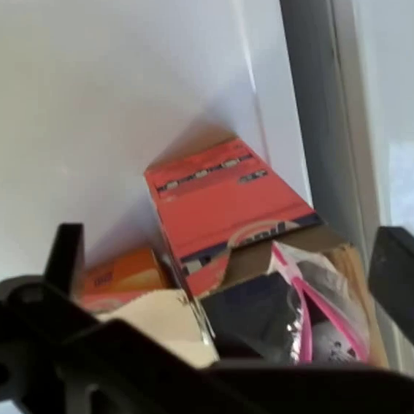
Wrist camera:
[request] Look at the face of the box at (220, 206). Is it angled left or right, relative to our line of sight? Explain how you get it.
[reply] Normal (right, down, forward): [-0.25, -0.85, -0.47]
Result: Left
